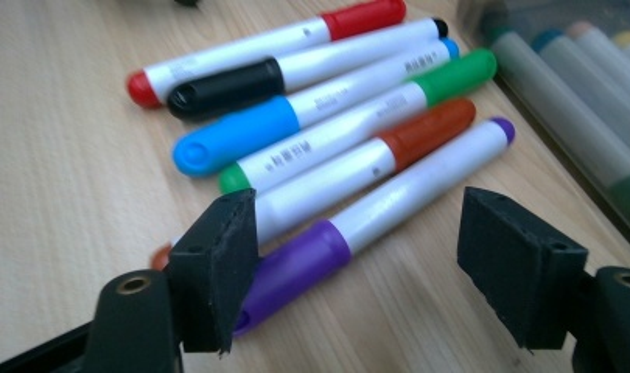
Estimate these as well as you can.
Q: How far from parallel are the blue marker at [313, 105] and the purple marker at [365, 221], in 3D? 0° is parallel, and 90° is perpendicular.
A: 4°
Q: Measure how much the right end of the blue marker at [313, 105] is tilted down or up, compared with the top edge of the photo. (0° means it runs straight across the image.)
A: 23° up
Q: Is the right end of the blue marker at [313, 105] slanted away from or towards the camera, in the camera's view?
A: away
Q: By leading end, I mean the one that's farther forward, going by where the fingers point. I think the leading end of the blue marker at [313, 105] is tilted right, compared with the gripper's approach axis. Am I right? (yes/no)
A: yes
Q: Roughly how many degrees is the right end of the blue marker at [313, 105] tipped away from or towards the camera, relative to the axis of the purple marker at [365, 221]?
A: 3° towards
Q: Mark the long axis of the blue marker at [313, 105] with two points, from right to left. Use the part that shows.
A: [456, 43] and [176, 165]
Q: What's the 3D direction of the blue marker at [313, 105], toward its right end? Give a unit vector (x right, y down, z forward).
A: (0.85, -0.45, 0.27)
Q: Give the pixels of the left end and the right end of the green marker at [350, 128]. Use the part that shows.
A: [221, 190] and [495, 59]
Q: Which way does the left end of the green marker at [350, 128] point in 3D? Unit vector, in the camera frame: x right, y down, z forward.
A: (-0.85, 0.45, -0.27)
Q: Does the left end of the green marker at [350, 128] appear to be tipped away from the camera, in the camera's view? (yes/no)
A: no
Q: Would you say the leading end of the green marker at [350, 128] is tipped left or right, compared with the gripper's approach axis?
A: right
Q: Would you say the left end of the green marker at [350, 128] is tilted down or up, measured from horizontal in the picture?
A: down
